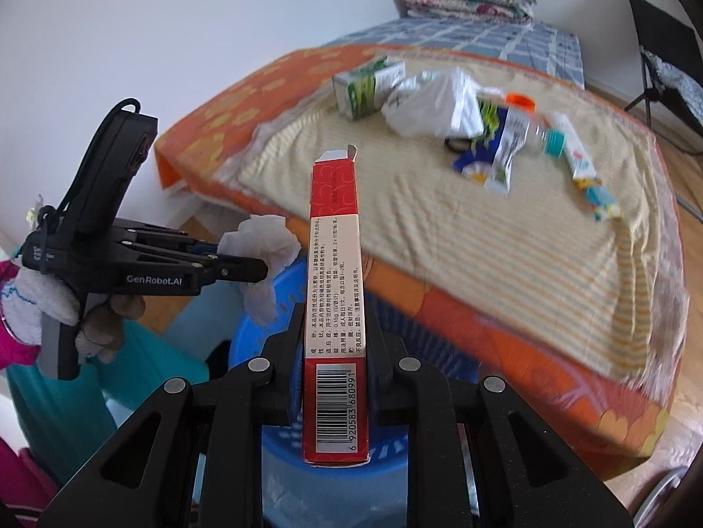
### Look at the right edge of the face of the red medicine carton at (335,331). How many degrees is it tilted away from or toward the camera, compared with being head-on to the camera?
toward the camera by 5 degrees

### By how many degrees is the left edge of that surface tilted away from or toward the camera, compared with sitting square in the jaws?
away from the camera by 6 degrees

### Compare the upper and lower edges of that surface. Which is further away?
the upper edge

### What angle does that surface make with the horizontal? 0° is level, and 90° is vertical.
9 degrees

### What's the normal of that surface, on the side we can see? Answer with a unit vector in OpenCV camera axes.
x=-0.04, y=-0.49, z=-0.87

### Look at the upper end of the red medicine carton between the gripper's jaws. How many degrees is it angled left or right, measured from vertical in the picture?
0 degrees

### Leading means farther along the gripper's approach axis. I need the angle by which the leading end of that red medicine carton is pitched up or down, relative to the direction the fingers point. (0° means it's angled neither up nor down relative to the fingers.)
up by 40 degrees

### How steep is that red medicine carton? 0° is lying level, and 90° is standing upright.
2 degrees

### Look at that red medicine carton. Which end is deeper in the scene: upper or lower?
the upper end

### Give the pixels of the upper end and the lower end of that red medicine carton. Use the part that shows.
(333,144) and (334,467)

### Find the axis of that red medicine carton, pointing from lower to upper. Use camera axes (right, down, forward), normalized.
x=-0.04, y=-0.87, z=0.50

